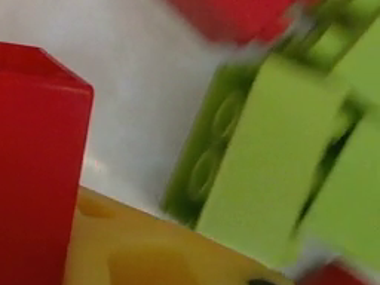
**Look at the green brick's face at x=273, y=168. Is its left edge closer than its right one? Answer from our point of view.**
Yes

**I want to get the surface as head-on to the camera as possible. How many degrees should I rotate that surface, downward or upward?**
Turn it up by 6°

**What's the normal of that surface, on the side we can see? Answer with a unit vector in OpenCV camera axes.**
(0.27, 0.07, -0.96)

